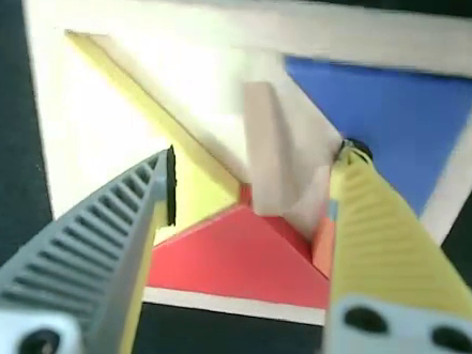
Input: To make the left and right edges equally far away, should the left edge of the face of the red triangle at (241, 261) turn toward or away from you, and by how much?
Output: turn it 6 degrees toward me
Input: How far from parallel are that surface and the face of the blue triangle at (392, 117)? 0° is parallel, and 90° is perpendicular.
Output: 1 degree
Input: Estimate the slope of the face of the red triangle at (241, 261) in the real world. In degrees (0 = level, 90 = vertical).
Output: 4 degrees
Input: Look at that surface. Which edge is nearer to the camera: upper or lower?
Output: the upper edge
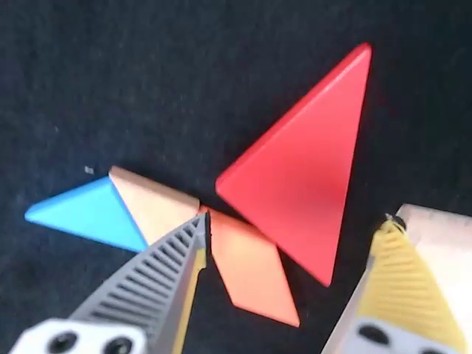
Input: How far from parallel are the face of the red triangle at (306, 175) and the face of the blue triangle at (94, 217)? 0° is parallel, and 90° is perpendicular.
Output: 1 degree
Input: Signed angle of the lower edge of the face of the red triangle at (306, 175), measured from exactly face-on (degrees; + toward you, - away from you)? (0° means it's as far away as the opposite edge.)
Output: -27
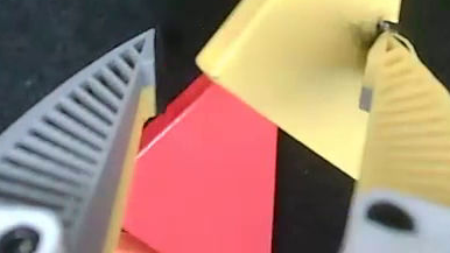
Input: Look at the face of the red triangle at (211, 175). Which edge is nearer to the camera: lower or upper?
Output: the upper edge
